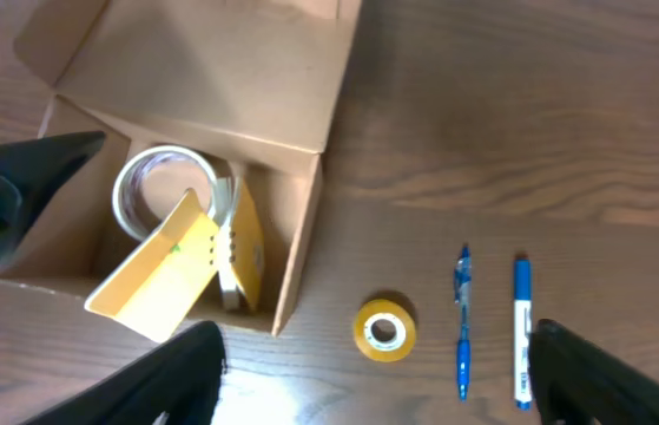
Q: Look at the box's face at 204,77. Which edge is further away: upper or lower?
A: upper
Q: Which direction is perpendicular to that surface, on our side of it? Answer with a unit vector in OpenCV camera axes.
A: x=0.03, y=-0.30, z=-0.95
